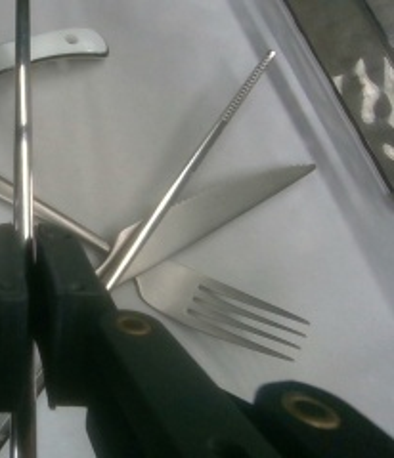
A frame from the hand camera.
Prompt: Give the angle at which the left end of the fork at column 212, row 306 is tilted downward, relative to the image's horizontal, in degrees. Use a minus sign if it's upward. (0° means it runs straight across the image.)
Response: -20

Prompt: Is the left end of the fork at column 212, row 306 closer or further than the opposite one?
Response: closer

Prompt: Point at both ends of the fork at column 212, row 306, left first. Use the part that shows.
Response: column 136, row 278 and column 303, row 340

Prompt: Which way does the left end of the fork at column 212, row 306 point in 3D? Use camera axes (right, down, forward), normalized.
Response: [-0.83, -0.35, -0.43]

